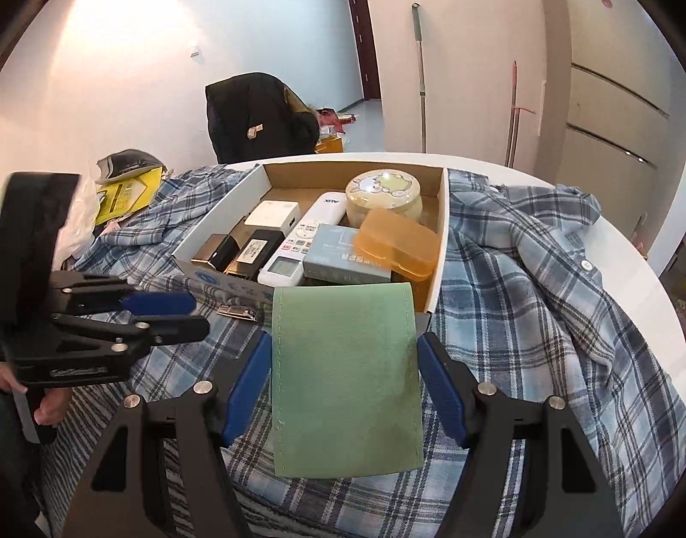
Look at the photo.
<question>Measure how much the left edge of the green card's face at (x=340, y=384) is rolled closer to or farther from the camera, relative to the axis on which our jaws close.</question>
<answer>Farther by 1 deg</answer>
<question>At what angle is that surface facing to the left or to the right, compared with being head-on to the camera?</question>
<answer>Left by 1 deg</answer>
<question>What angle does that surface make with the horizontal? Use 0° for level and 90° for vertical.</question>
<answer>18 deg</answer>
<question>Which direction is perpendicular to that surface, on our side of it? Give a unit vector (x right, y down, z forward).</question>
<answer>x=-0.02, y=-0.43, z=-0.90</answer>
